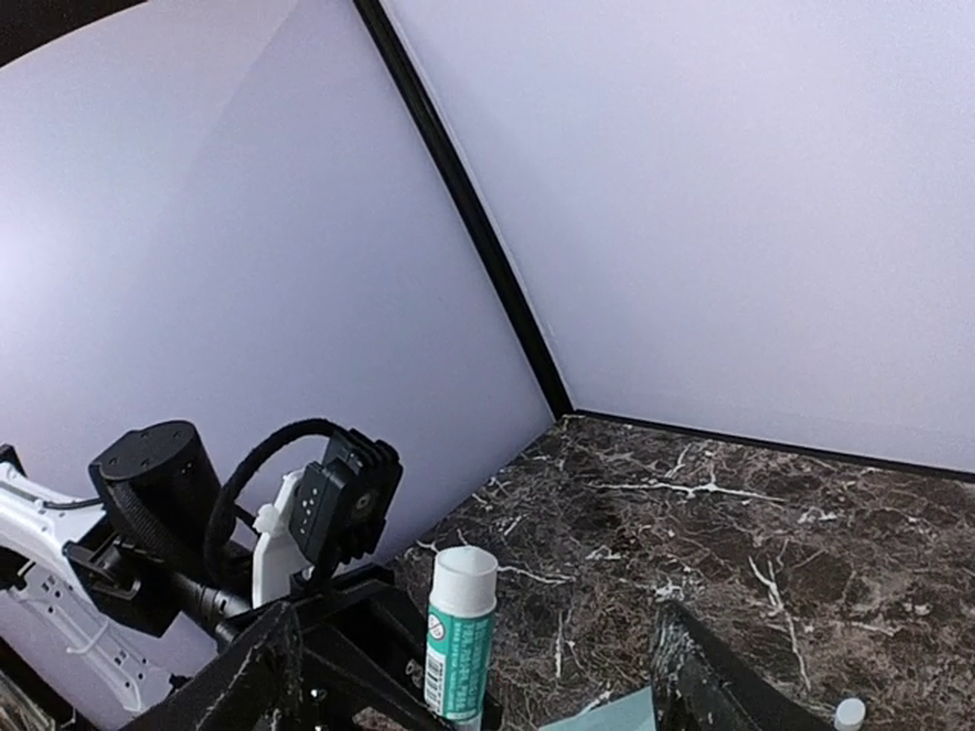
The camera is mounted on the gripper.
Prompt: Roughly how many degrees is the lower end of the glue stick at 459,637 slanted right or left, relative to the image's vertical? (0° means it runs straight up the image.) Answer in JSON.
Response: {"direction": "left", "degrees": 6}

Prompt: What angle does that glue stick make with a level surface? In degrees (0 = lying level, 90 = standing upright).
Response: 55 deg

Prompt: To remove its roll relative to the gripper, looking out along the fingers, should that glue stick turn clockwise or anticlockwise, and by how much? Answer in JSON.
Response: {"turn": "anticlockwise", "degrees": 6}

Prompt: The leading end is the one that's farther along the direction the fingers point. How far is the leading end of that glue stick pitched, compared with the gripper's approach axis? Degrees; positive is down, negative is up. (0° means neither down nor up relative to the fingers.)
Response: -68

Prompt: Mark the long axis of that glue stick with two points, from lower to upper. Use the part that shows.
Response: 450,728 and 467,545

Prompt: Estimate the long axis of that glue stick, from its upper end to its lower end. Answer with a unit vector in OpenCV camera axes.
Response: x=-0.09, y=0.99, z=0.05

